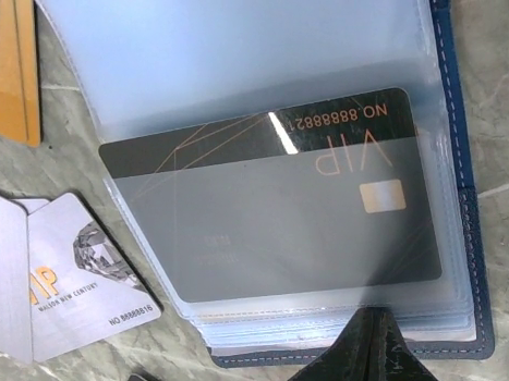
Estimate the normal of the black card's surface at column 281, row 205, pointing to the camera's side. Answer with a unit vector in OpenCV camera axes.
(-0.39, 0.39, -0.84)
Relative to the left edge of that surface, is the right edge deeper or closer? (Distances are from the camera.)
Closer
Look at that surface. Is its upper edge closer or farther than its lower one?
Closer
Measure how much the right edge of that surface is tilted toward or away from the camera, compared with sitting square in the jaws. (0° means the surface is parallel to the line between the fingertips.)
Toward by 8 deg
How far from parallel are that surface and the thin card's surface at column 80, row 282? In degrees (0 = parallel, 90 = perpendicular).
6 deg
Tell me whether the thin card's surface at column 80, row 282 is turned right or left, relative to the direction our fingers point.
Left
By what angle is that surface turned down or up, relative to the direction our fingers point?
Up by 23 deg
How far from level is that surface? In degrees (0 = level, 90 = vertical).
0 deg
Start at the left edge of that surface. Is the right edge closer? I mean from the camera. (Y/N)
Y
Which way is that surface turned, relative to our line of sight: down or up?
Down
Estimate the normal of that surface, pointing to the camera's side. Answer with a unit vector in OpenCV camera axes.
(-0.47, 0.33, -0.82)
